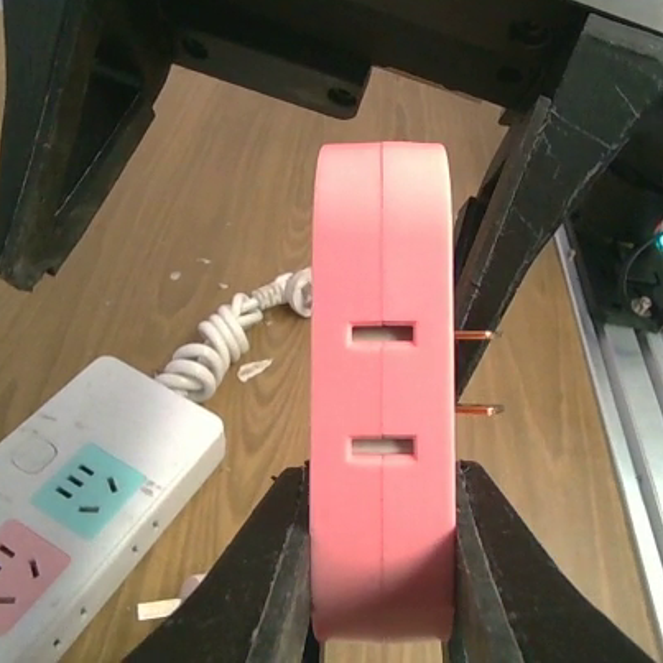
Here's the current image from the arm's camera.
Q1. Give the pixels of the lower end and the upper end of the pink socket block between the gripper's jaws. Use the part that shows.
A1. column 382, row 639 and column 383, row 143

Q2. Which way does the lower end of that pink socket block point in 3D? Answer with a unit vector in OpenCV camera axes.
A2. [-0.01, 1.00, -0.02]

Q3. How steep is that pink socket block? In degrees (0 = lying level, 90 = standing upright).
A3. 40 degrees.

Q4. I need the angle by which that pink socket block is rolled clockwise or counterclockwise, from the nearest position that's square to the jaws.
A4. CW by 1 degree.

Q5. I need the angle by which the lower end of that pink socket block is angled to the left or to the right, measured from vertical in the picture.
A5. 0 degrees.

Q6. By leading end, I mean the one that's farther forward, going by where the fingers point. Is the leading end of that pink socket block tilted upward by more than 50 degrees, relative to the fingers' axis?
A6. Yes.

